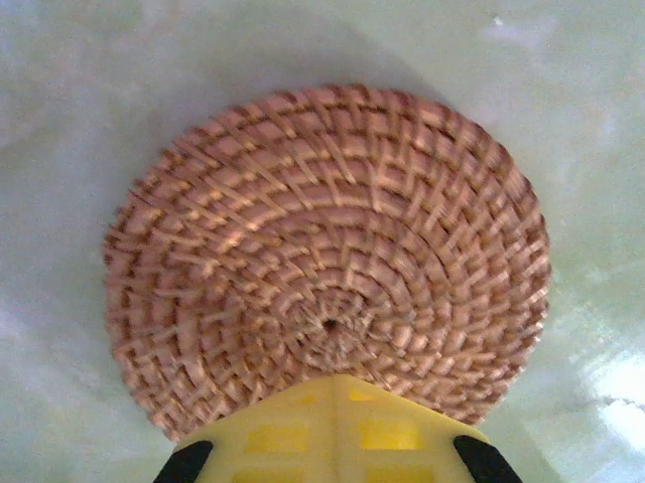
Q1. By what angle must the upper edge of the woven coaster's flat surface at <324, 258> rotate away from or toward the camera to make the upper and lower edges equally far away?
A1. turn it 22 degrees away from the camera

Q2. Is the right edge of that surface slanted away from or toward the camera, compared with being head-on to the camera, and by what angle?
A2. 6 degrees away from the camera

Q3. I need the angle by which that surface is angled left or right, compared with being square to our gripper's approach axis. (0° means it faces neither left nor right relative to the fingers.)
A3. 6 degrees right

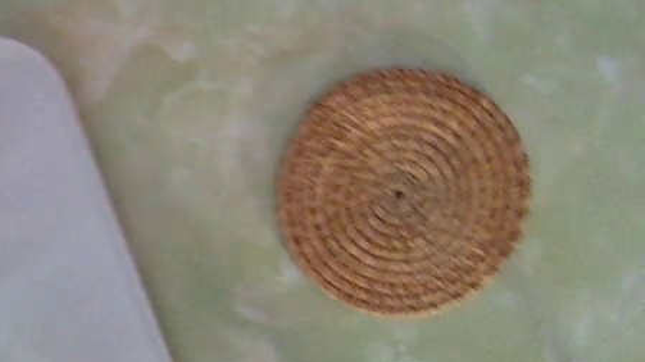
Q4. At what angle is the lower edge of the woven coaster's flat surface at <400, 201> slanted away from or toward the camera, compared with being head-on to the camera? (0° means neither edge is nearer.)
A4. 3 degrees away from the camera

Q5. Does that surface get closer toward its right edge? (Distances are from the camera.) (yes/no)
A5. no

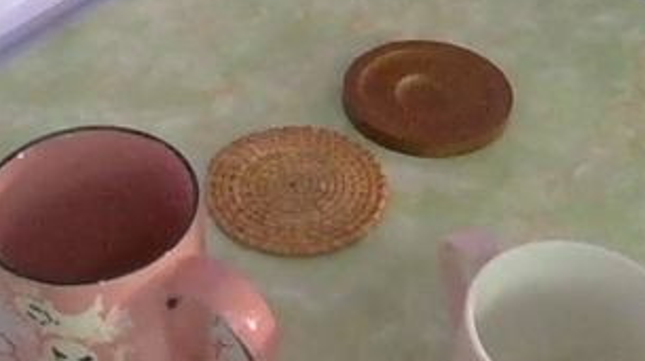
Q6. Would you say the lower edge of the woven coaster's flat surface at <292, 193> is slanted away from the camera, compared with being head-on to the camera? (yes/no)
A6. no

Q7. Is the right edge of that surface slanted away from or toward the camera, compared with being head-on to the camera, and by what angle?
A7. 1 degree away from the camera

